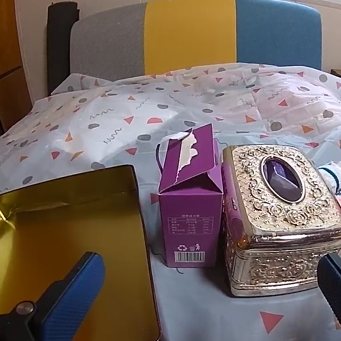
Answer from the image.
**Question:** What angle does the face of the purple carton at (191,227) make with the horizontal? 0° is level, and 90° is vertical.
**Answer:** 89 deg

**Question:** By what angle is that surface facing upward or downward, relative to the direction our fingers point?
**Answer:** downward by 20 deg

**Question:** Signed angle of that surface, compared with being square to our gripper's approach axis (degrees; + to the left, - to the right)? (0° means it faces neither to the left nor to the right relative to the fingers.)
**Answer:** -4

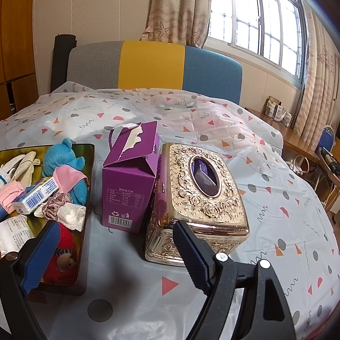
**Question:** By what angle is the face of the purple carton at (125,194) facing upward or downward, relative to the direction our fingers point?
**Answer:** downward by 24 deg

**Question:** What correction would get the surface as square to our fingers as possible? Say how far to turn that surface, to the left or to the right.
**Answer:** turn it to the right by 13 deg

